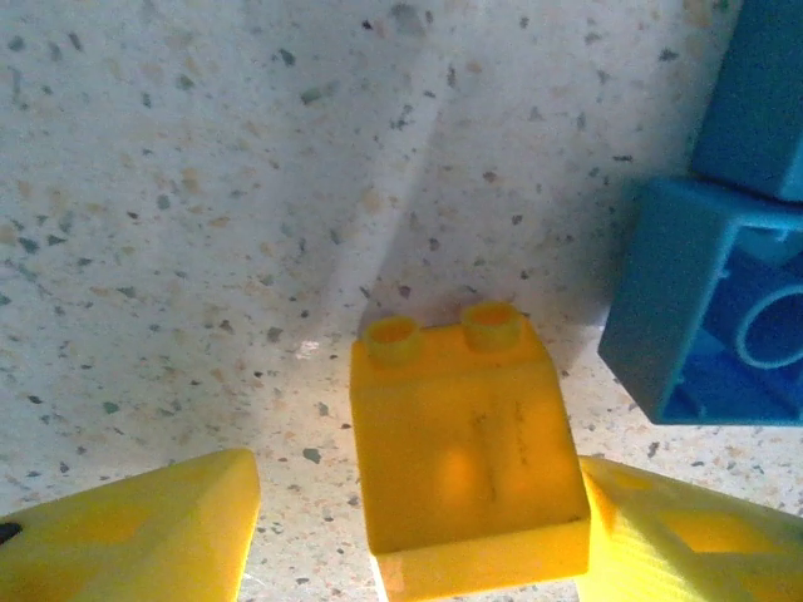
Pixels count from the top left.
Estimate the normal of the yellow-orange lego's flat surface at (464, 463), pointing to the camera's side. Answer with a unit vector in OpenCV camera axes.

x=-0.07, y=-0.32, z=-0.94

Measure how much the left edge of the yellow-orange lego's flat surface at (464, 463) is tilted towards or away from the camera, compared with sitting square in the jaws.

3° away.

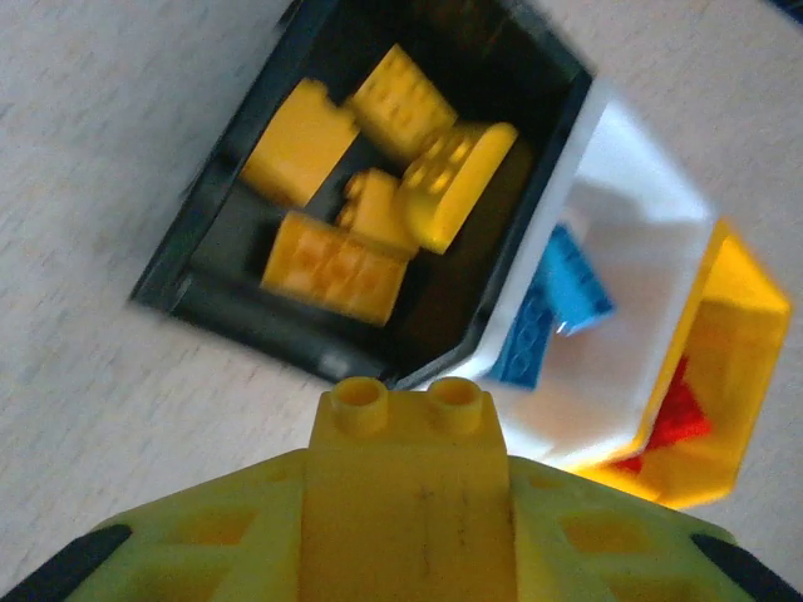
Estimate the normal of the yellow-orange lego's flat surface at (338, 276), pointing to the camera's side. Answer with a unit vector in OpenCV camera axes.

x=0.51, y=0.06, z=-0.86

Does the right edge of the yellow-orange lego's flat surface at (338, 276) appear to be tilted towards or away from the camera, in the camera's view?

Away.

